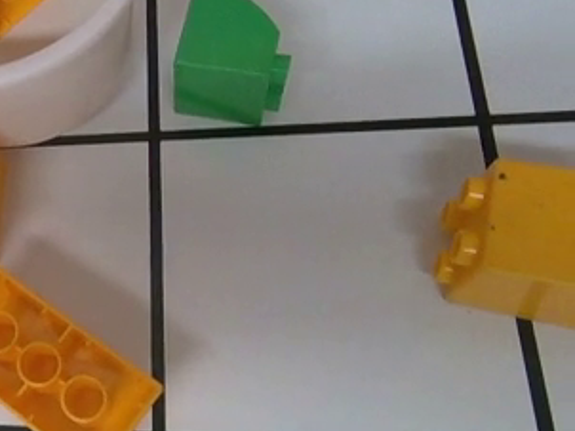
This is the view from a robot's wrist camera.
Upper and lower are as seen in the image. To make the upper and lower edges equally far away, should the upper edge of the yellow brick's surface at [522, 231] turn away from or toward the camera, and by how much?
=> turn it toward the camera by 20 degrees
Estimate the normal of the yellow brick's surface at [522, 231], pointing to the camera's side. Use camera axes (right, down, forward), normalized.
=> [0.06, -0.35, -0.94]
